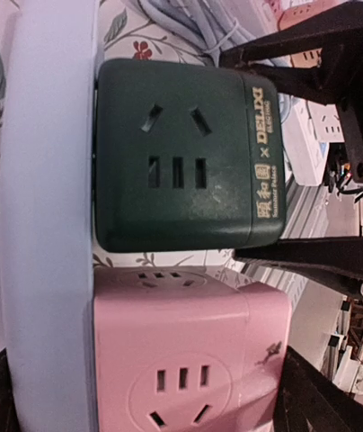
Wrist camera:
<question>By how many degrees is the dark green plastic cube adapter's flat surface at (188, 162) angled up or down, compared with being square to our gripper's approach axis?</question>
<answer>up by 27°</answer>
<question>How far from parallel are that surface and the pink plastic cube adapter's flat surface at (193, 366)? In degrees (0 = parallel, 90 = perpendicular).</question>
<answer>1°</answer>
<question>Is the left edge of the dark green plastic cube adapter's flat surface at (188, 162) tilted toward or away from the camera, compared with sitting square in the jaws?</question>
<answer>toward</answer>
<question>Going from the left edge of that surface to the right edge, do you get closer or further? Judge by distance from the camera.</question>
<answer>further</answer>
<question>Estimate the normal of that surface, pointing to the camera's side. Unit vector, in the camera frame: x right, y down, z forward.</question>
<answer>x=0.28, y=-0.02, z=-0.96</answer>
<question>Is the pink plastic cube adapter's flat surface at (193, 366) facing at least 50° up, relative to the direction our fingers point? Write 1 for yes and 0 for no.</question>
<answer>0</answer>
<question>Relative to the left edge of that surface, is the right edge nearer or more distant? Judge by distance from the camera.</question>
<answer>more distant</answer>
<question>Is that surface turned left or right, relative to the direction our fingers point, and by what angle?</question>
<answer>right by 10°</answer>
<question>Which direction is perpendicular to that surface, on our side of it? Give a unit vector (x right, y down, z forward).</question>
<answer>x=0.27, y=-0.01, z=-0.96</answer>
